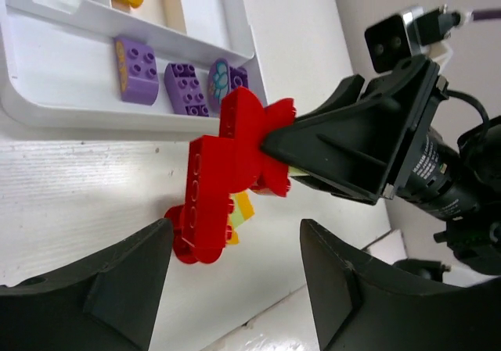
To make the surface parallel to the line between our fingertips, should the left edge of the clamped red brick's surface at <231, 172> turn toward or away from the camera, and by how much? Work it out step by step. Normal (right, down, forward): (0.44, 0.02, -0.90)
Line between the fingertips: (1.00, -0.01, -0.01)
Result: Turn it 27 degrees away from the camera.
